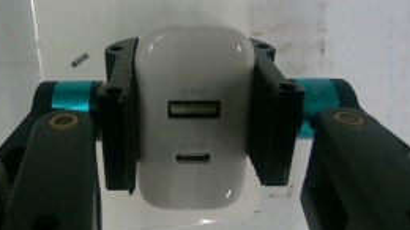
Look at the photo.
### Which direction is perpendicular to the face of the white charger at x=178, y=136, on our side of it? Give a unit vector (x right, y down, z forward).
x=0.09, y=0.36, z=-0.93

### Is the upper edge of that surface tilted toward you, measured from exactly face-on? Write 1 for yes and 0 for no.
1

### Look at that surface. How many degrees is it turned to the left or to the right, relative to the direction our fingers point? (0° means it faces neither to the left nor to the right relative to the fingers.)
left by 2°

